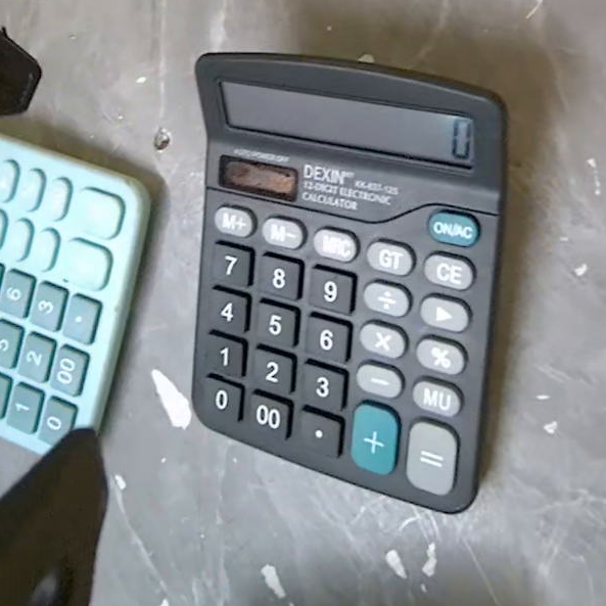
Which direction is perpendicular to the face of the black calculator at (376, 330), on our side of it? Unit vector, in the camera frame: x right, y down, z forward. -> [-0.45, 0.31, -0.84]
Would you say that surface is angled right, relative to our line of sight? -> no
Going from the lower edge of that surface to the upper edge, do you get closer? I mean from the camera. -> yes
